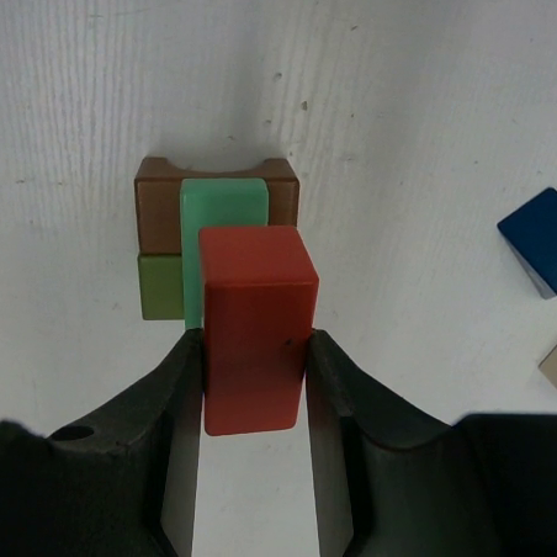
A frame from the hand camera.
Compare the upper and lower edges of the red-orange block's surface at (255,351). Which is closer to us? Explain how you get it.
Normal (right, down, forward): [0.19, 0.54, -0.82]
Result: The upper edge
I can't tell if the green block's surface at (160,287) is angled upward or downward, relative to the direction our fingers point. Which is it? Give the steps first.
Normal (right, down, forward): [0.11, 0.49, -0.87]
Fingers: [-0.02, -0.78, 0.62]
Result: Upward
